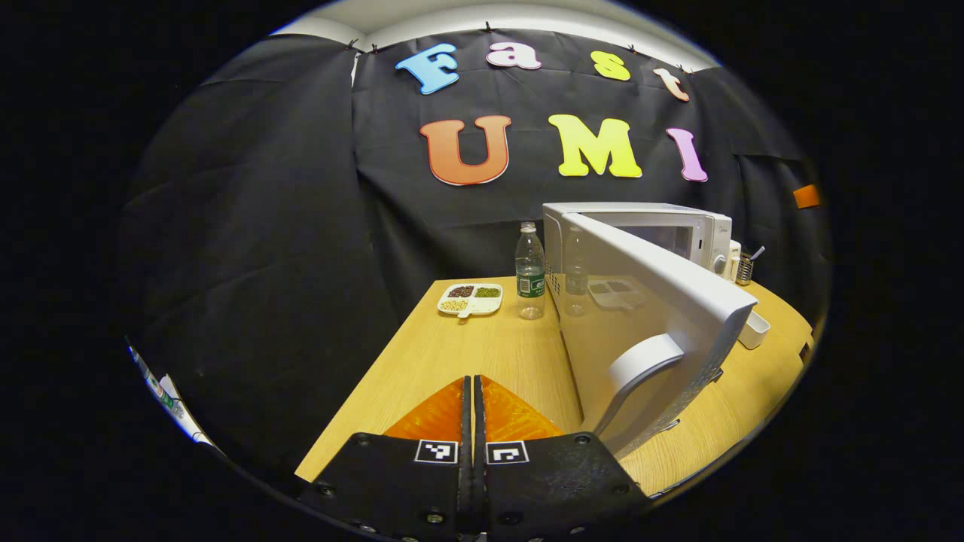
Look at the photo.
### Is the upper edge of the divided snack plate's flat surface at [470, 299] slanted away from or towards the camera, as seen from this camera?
away

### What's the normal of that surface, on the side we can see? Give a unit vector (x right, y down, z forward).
x=-0.05, y=-0.93, z=-0.37

